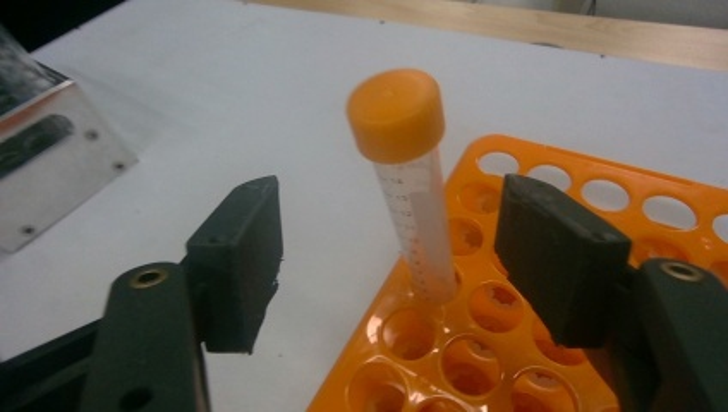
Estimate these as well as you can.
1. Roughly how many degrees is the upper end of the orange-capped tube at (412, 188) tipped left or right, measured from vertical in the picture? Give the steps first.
Ends: upper (383, 73); lower (441, 303)
Result: left by 14°
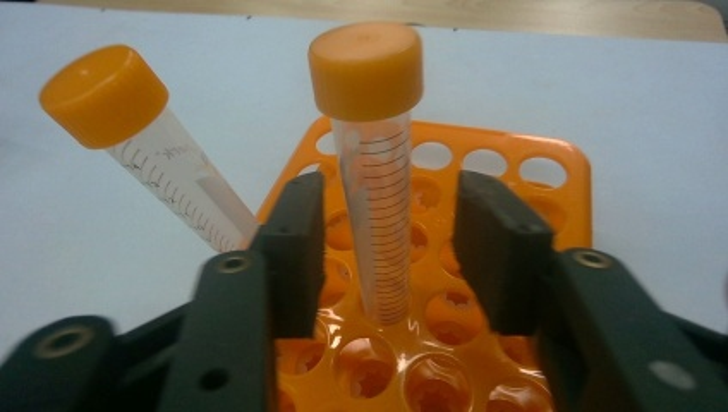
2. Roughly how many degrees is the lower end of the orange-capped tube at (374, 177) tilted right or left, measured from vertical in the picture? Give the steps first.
Ends: lower (390, 323); upper (358, 23)
Result: right by 6°
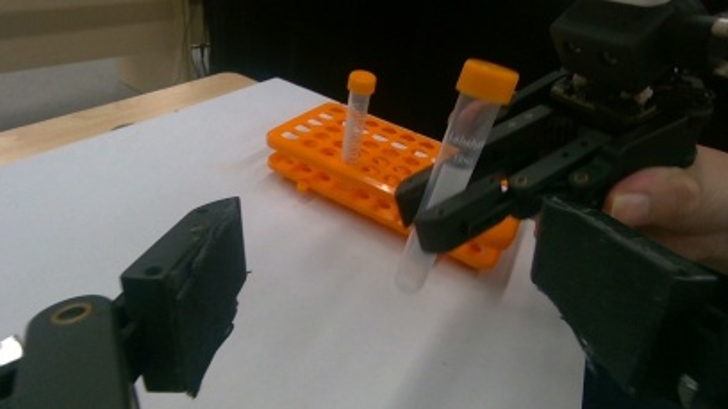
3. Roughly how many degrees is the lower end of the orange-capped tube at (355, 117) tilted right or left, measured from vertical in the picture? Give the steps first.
Ends: lower (348, 162); upper (363, 70)
Result: left by 9°
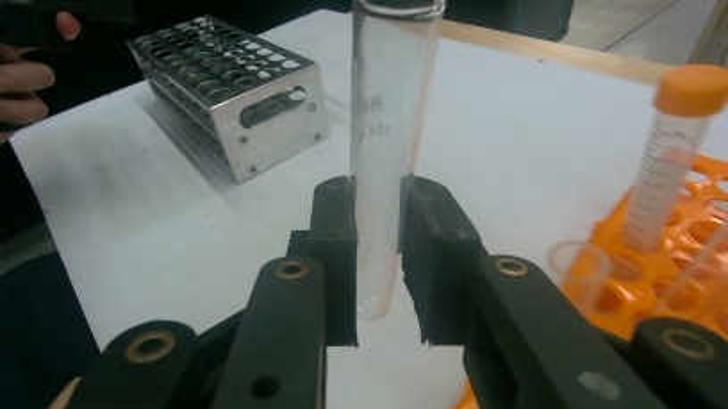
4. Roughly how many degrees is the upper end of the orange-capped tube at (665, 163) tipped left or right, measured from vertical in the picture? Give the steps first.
Ends: upper (700, 65); lower (635, 249)
Result: right by 19°
